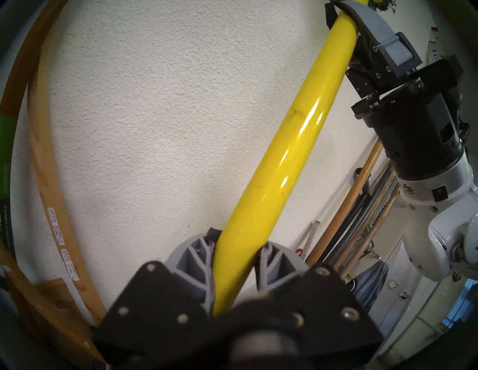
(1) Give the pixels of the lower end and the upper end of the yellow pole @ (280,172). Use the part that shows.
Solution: (208,311) and (350,15)
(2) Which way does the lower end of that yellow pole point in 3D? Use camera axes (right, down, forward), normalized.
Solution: x=-0.46, y=0.89, z=-0.07
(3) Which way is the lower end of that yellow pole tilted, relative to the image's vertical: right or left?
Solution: left
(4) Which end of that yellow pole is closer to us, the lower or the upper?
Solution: the lower end
